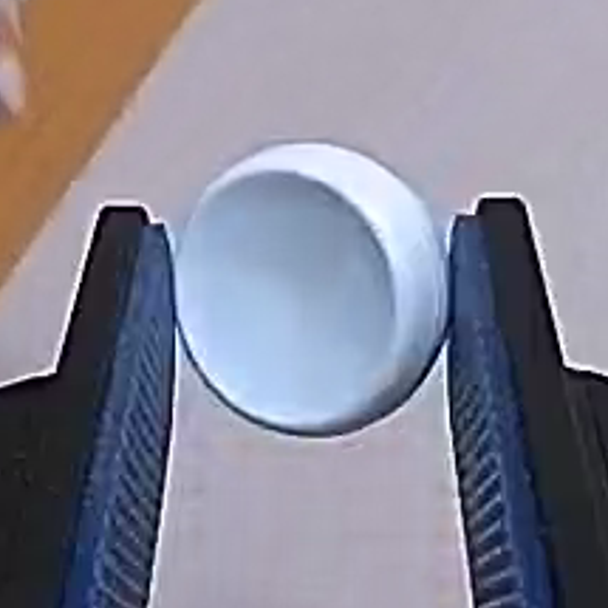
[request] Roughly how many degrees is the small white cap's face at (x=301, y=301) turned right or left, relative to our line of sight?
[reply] 27 degrees left
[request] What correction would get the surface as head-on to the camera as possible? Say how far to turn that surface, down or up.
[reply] turn it 4 degrees up
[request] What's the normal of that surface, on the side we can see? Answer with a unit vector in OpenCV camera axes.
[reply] (-0.45, 0.06, -0.89)
